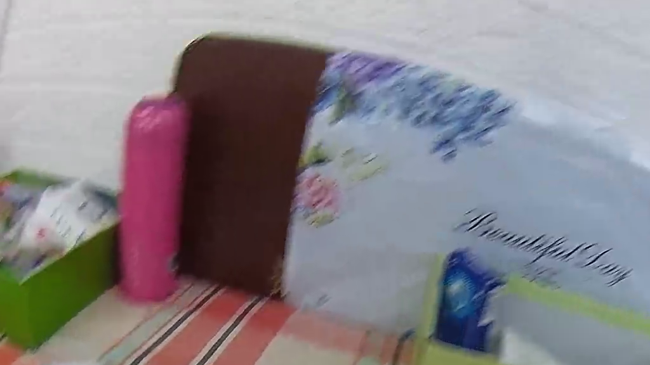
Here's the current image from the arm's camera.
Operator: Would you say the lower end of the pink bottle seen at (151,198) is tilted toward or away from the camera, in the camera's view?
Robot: Away
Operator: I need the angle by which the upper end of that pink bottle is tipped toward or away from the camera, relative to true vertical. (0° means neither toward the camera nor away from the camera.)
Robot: Toward by 1°
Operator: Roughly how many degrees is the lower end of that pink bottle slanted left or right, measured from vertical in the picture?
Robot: Left by 4°
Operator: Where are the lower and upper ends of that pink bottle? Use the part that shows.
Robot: (148,302) and (164,95)
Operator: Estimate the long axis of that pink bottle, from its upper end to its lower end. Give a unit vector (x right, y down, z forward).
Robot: [-0.20, 0.94, 0.27]
